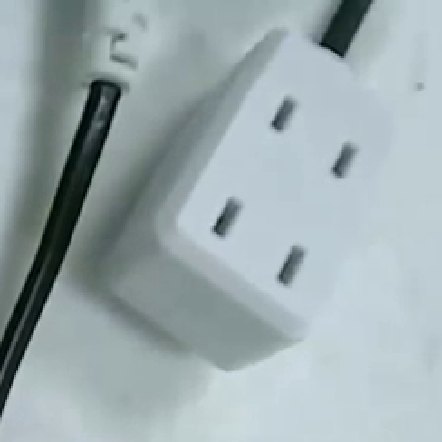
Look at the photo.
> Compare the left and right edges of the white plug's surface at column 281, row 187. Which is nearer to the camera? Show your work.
Normal (right, down, forward): (0.53, -0.40, -0.75)
Result: Left.
